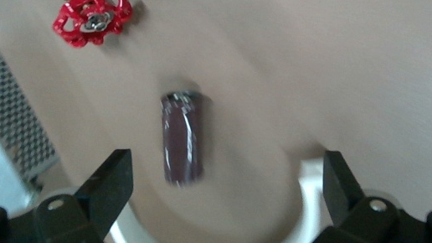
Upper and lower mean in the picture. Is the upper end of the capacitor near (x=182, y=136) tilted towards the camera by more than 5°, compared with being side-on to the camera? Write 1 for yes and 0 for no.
1
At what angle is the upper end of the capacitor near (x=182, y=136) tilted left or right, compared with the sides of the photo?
4° left
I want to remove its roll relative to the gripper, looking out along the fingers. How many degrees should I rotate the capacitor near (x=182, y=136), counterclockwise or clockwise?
turn it 1° clockwise
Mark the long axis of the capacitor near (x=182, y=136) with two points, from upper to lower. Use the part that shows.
(x=179, y=91) and (x=185, y=185)
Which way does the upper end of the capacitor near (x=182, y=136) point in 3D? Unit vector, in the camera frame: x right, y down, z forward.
(-0.06, -0.94, -0.33)
